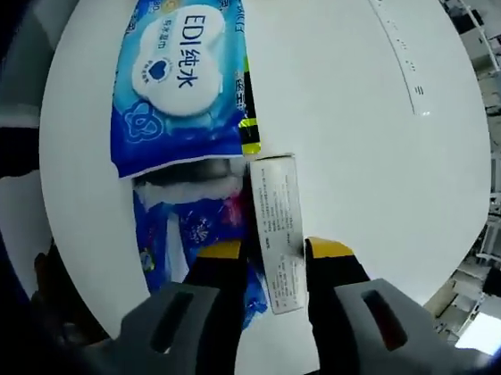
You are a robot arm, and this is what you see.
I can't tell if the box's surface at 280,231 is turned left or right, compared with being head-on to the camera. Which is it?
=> Right.
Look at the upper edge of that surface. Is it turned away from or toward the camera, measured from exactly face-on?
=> Toward the camera.
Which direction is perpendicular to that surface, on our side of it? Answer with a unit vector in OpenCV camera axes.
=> [0.11, 0.13, -0.99]
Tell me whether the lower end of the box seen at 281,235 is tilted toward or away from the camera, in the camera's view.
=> Away from the camera.
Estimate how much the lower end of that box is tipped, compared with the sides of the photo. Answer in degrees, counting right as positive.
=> 7
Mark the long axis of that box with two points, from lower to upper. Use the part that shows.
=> 291,312 and 271,157
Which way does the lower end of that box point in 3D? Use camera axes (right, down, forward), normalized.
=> [0.13, 0.98, 0.15]
